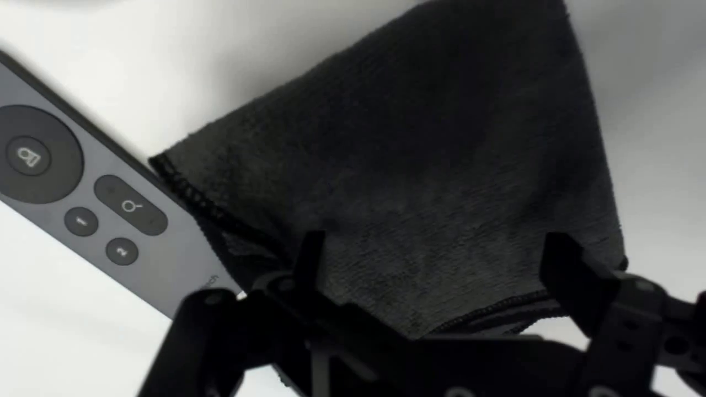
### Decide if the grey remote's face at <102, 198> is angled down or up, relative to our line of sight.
down

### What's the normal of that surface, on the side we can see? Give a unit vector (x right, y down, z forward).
x=0.09, y=0.31, z=-0.95

